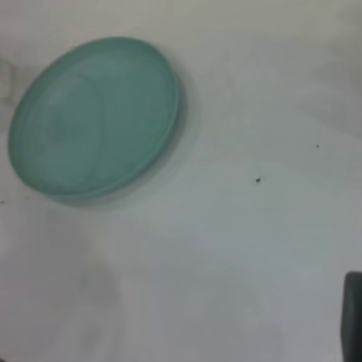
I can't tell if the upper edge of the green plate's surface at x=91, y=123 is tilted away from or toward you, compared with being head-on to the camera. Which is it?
away from me

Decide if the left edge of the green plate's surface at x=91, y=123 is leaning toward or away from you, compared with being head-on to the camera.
away from me

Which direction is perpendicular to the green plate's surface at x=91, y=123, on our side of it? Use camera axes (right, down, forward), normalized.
[-0.37, -0.40, -0.84]

